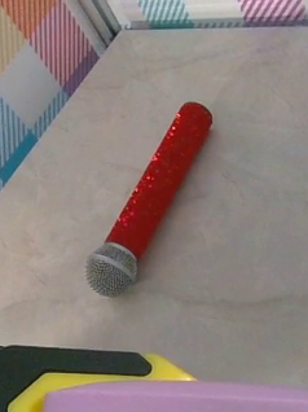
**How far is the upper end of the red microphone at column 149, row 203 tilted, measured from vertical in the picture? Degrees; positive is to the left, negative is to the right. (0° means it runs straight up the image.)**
-28

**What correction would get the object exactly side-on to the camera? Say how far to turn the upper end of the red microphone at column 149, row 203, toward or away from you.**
turn it toward me by 30°

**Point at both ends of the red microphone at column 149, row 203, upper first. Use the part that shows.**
column 202, row 105 and column 99, row 294

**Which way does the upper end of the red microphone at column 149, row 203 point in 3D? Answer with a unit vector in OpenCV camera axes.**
(0.42, -0.77, 0.48)

